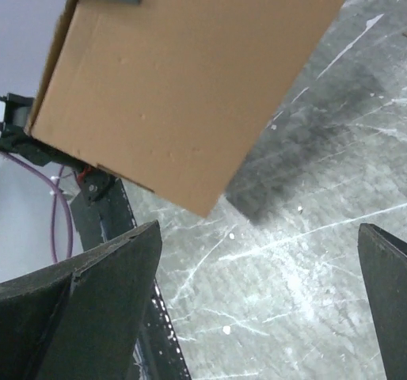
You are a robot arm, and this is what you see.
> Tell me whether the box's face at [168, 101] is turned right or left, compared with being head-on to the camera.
left
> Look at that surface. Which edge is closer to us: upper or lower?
upper
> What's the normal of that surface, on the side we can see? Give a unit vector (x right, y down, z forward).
(-0.11, 0.46, -0.88)
